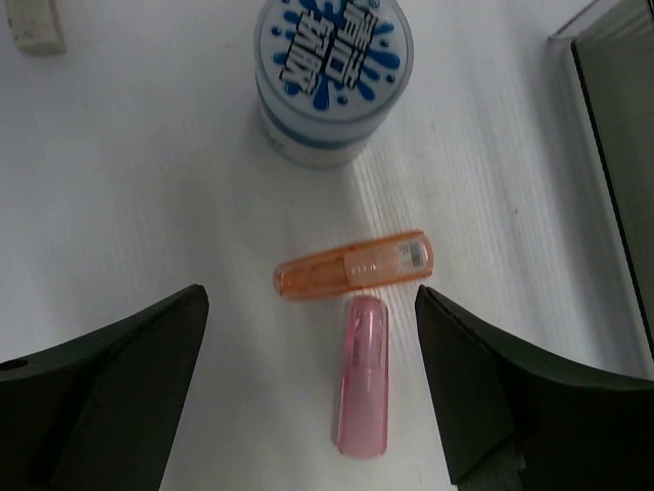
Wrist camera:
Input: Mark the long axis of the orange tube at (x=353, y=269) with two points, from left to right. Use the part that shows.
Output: (x=274, y=286) and (x=433, y=252)
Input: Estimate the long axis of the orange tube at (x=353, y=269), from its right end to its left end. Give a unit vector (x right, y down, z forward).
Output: x=-0.98, y=0.21, z=-0.05
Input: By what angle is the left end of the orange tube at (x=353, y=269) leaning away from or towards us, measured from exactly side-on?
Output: towards by 6°
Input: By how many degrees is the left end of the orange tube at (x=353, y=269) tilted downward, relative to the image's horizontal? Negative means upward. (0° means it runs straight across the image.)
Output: 12
